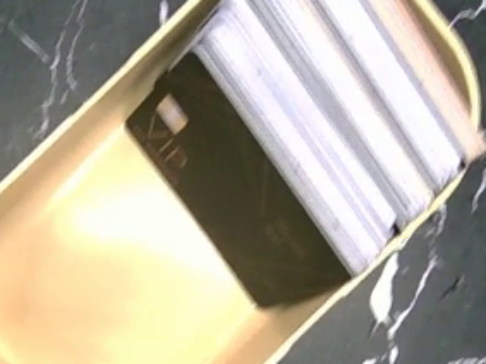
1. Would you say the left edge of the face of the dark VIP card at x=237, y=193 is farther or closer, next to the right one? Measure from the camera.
Farther.
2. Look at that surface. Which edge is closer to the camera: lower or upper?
Upper.
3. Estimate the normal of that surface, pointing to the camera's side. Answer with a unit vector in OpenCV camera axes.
[-0.64, 0.51, -0.58]
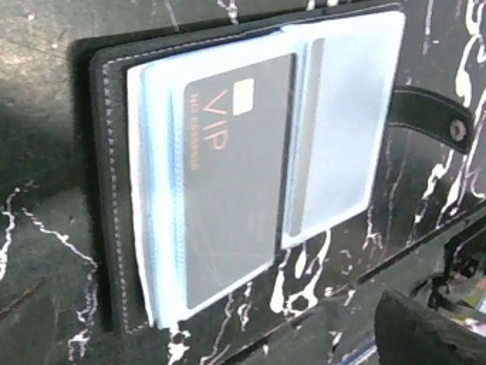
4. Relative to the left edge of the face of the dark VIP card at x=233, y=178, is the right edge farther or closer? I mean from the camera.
Farther.
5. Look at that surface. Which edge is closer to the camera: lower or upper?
Upper.
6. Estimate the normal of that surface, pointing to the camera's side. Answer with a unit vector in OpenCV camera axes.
[0.72, 0.34, -0.61]
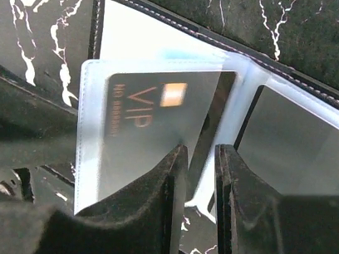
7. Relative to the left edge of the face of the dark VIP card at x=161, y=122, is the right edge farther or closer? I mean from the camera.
Farther.
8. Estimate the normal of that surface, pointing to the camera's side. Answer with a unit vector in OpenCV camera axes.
[0.34, 0.62, -0.70]
